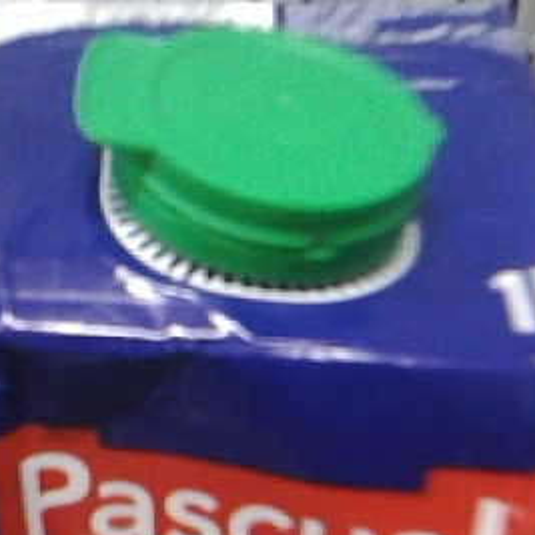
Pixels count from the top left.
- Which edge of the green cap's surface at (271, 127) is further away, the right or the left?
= right
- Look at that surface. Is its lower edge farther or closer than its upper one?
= closer
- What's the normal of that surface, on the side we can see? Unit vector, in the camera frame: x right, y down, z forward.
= (0.17, -0.77, -0.62)
